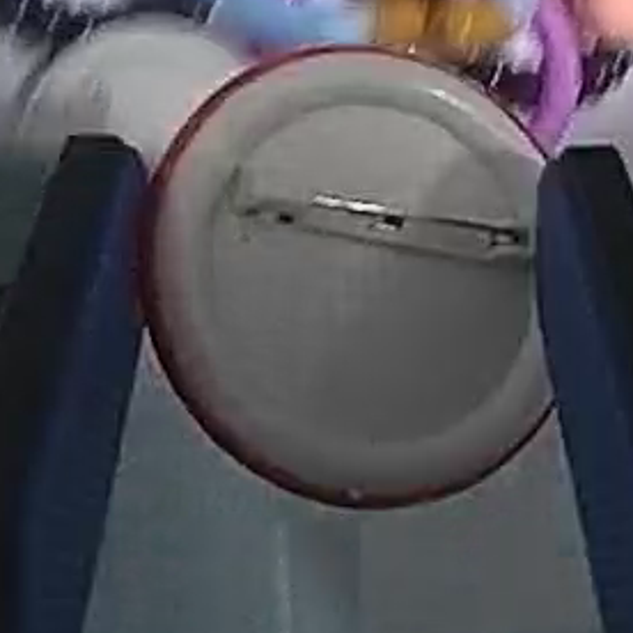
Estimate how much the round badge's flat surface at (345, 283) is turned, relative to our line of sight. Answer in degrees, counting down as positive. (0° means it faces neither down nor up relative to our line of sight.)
-6

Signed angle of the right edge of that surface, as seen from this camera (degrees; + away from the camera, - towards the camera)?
6

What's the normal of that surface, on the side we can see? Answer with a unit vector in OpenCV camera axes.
(0.09, -0.08, -0.99)

